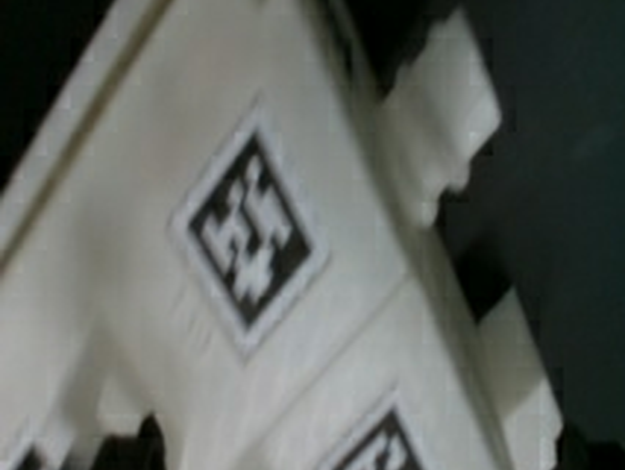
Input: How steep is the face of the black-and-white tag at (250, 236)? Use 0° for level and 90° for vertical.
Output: 1°
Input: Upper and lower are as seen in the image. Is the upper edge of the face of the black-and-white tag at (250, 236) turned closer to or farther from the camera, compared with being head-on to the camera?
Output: closer to the camera
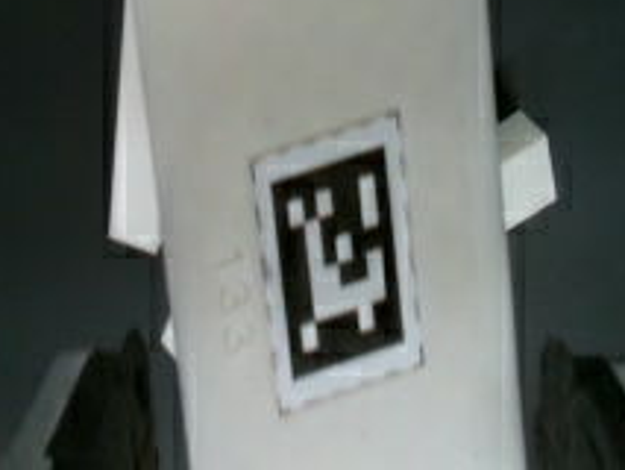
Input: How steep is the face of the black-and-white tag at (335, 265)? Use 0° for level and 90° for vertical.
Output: 10°
